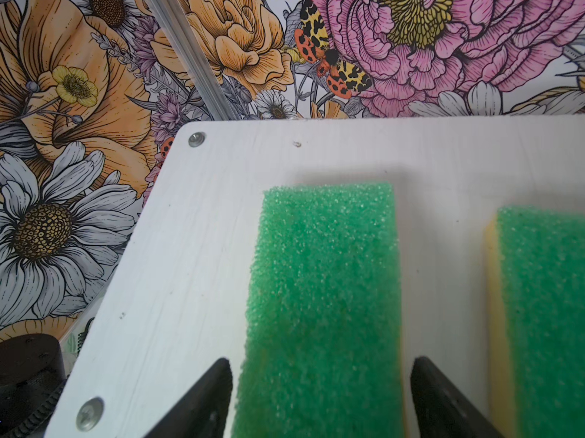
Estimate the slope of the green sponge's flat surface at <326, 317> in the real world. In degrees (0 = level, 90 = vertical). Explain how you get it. Normal (right, down, forward): [-0.20, -0.50, -0.84]
Up: [-0.22, -0.47, -0.86]
Result: 3°
